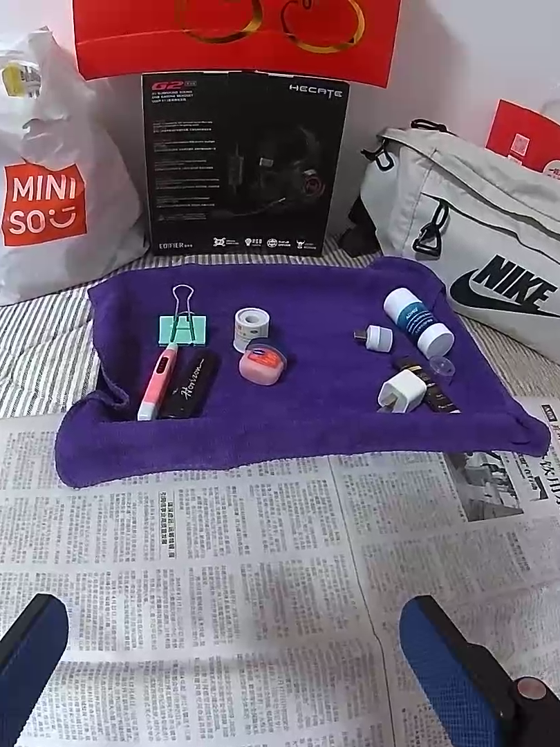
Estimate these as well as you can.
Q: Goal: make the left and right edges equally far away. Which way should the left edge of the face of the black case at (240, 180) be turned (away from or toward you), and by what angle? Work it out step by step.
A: Normal (right, down, forward): x=0.14, y=0.70, z=-0.70
Result: Turn it 5° away from me
